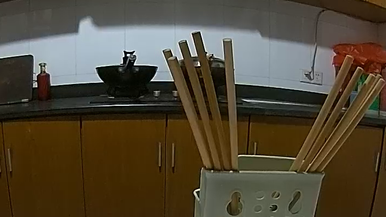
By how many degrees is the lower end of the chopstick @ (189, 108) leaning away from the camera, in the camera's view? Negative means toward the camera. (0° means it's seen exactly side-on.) 27
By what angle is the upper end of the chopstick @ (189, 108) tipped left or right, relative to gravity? 19 degrees left
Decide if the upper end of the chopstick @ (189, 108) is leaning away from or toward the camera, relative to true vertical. toward
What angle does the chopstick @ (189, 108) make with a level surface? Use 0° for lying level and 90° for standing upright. 61 degrees
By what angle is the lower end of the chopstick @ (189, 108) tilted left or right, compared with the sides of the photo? 19 degrees right
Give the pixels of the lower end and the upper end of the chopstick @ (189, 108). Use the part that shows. (208, 169) and (167, 48)
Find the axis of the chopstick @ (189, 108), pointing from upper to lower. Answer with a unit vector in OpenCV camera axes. (0.27, 0.86, 0.43)
